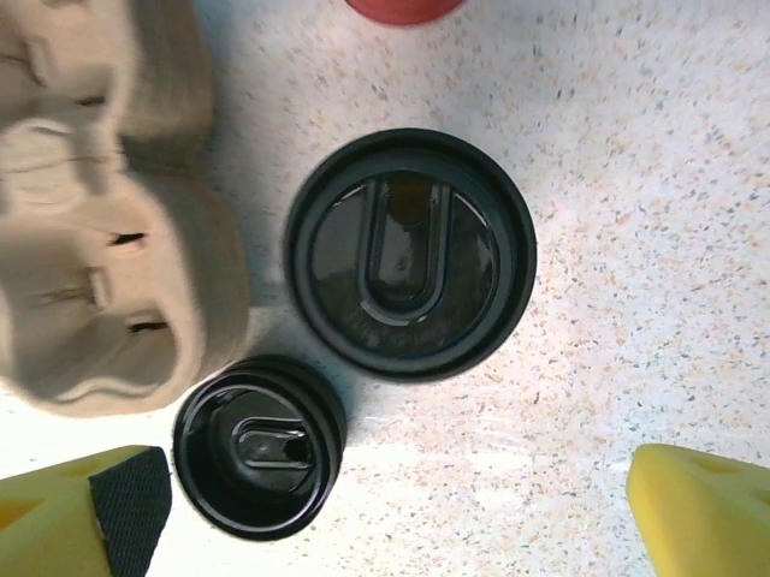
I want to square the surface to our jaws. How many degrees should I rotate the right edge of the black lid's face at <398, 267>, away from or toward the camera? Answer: turn it away from the camera by 7°
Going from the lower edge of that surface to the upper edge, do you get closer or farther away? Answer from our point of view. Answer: closer
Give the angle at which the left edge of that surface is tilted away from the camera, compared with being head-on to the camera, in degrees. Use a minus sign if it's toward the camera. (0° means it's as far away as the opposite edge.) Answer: 6
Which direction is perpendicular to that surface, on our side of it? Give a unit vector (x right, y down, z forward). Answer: x=-0.14, y=0.19, z=-0.97
